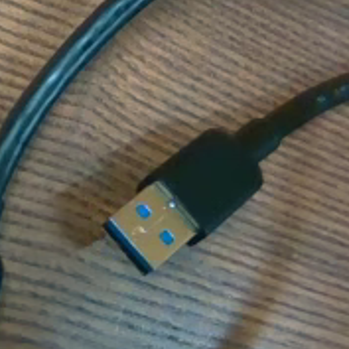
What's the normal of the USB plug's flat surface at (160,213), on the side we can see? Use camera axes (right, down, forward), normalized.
x=0.45, y=-0.17, z=-0.88

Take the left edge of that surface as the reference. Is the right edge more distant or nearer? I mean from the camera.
More distant.

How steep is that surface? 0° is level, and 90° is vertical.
12 degrees.

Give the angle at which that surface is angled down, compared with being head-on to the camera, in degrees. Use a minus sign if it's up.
-7

